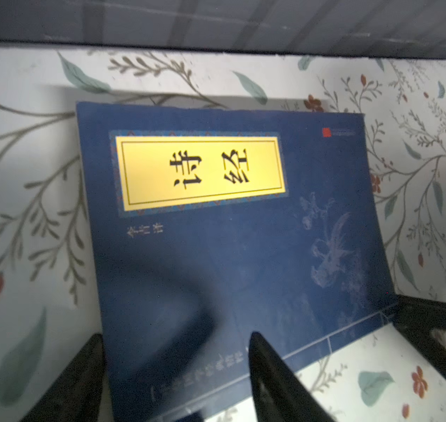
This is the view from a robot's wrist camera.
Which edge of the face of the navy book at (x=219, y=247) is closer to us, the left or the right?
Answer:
the left edge
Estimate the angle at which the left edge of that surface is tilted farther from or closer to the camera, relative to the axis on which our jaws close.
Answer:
closer to the camera by 21°
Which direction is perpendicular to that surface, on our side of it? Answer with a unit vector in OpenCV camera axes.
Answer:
[0.53, -0.16, -0.83]
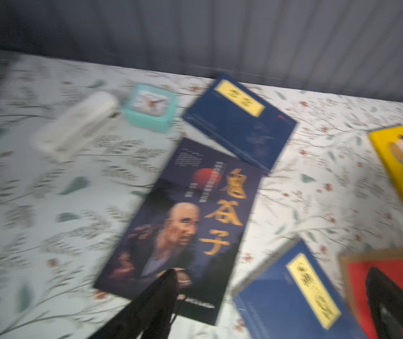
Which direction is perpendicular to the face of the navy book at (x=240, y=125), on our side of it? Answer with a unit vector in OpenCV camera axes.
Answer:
[-0.05, -0.36, -0.93]
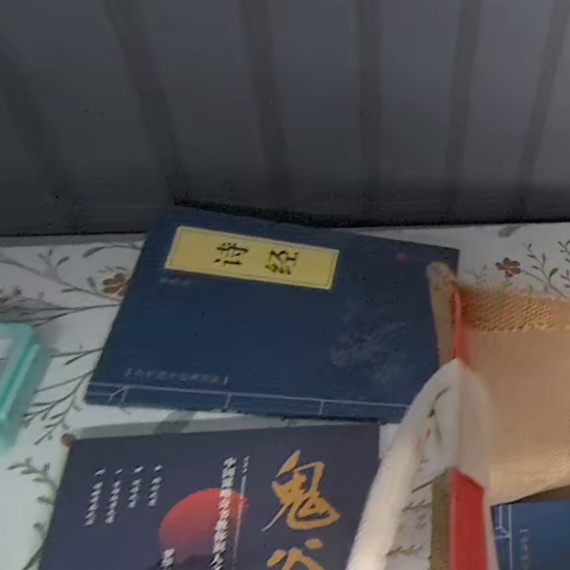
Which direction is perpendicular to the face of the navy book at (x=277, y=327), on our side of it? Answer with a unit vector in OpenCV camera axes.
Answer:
[-0.10, -0.52, -0.85]
